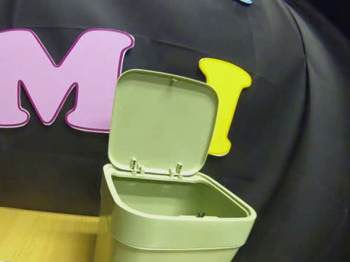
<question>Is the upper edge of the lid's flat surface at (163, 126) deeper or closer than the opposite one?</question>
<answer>Closer</answer>
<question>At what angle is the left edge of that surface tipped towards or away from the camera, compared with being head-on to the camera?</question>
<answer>Towards by 19°</answer>
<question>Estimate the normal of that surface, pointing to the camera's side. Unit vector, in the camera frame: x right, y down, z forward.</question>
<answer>[0.36, 0.21, -0.91]</answer>
